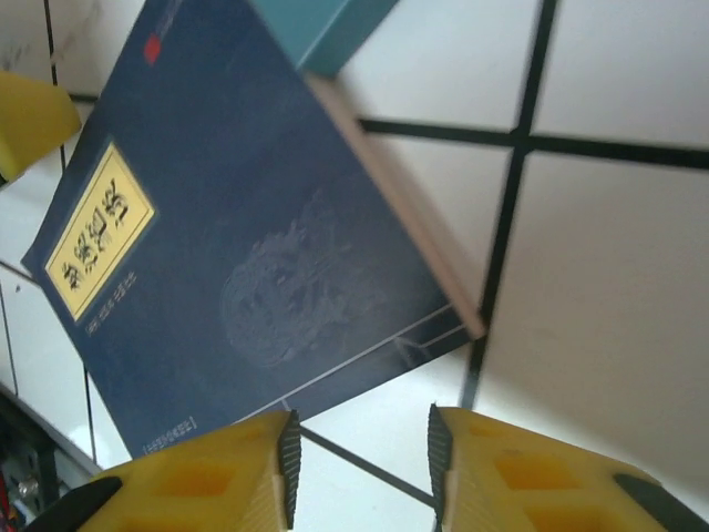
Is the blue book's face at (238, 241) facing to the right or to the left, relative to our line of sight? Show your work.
Normal (right, down, forward): (-0.53, 0.21, -0.82)
Result: left
